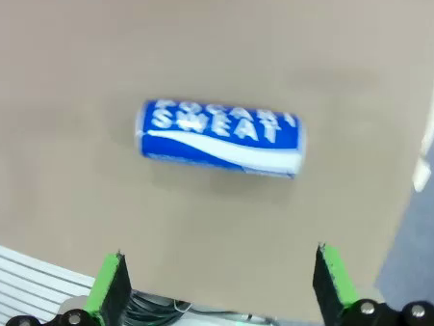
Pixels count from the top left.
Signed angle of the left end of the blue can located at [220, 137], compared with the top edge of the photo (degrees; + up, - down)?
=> 7
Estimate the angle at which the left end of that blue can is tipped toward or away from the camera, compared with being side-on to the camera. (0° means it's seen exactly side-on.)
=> away by 1°
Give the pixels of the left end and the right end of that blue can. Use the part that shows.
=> [135, 127] and [305, 148]
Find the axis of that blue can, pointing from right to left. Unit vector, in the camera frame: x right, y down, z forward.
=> x=-0.99, y=-0.12, z=0.02
